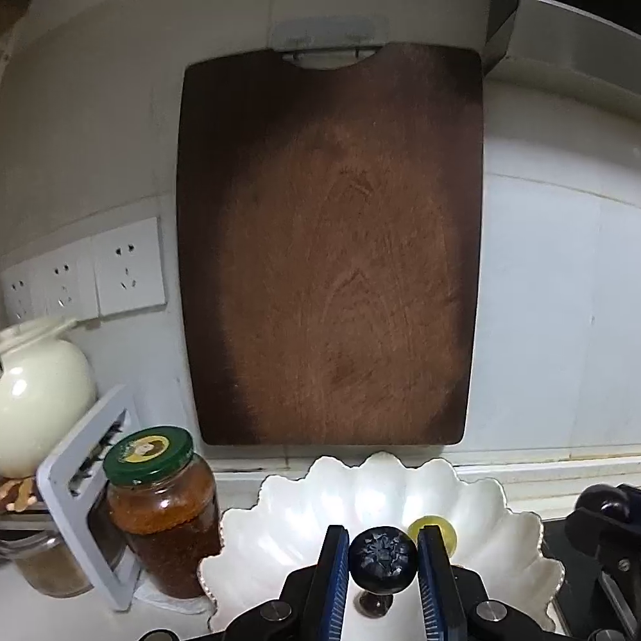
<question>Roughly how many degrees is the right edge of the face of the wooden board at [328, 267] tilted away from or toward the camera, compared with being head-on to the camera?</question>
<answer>Toward by 5 deg.</answer>
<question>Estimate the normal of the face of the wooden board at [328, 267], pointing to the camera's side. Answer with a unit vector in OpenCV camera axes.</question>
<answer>(-0.10, 0.19, -0.98)</answer>
